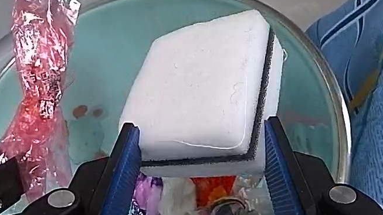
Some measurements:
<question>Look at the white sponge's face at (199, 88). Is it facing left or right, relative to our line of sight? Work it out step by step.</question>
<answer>Normal (right, down, forward): x=-0.41, y=-0.51, z=-0.76
Result: Left</answer>
